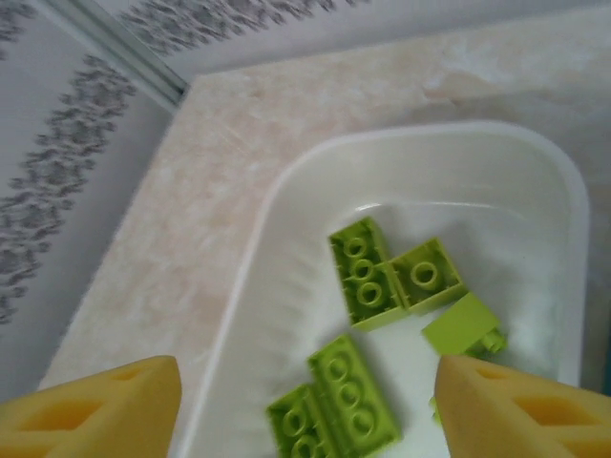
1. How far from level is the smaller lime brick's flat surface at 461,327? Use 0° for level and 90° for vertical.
2 degrees.
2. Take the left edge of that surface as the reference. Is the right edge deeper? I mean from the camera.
No.
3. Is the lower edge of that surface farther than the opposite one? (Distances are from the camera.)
No.
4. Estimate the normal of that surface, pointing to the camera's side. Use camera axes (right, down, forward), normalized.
x=-0.53, y=-0.43, z=-0.73
